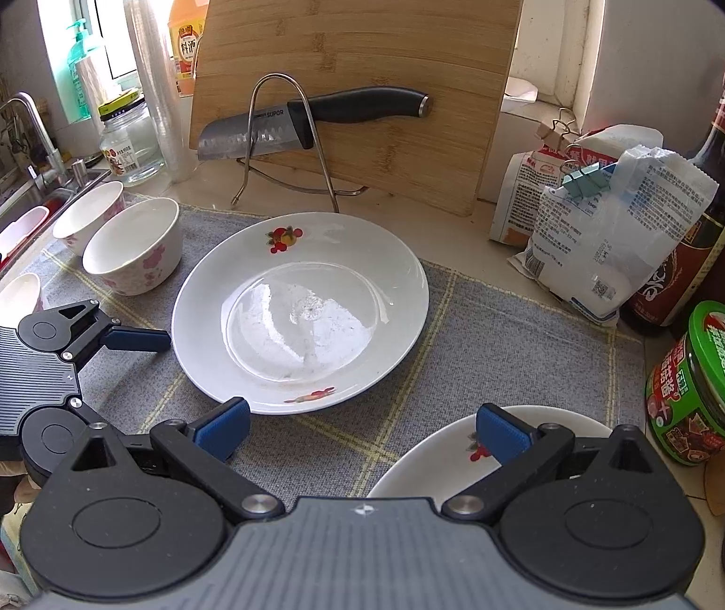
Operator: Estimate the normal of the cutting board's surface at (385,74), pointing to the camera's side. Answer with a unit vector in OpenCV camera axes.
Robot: x=-0.49, y=0.36, z=-0.79
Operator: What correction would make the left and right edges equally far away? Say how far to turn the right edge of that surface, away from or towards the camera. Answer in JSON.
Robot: {"turn": "away", "degrees": 27}
